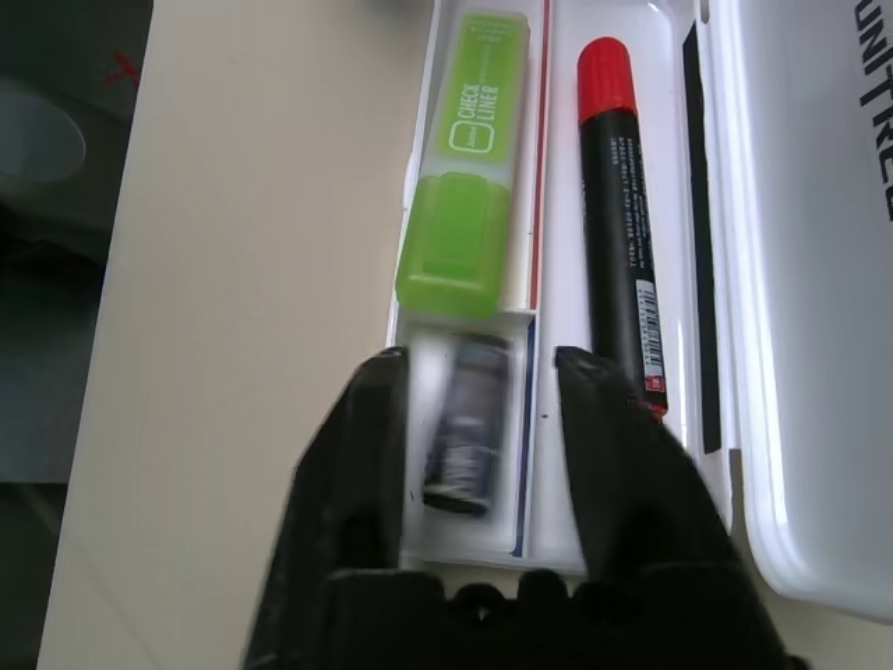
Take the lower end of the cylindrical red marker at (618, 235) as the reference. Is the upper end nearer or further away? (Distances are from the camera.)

further away

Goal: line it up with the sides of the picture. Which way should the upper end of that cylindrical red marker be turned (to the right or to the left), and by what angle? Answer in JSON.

{"turn": "right", "degrees": 6}

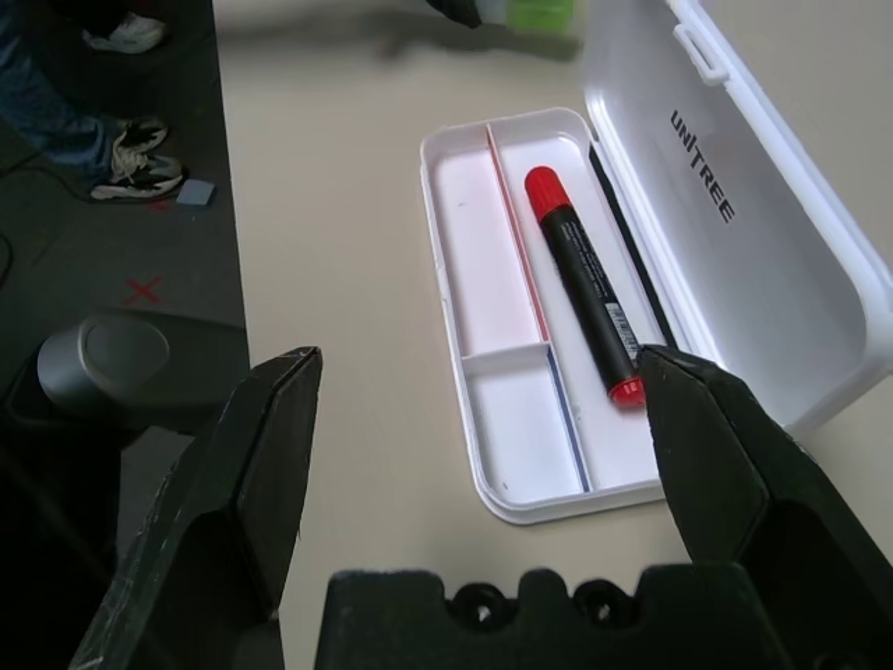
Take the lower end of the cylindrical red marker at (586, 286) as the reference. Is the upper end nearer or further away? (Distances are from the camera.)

further away

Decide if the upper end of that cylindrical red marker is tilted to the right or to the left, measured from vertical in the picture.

left

